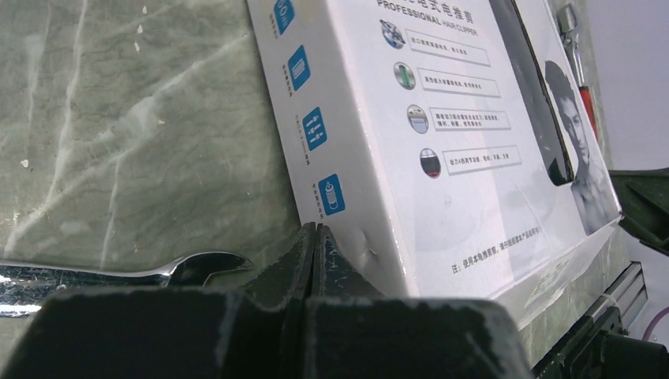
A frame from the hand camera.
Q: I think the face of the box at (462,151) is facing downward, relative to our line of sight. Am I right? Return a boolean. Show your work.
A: Normal (right, down, forward): (0.55, -0.24, -0.80)
Result: False
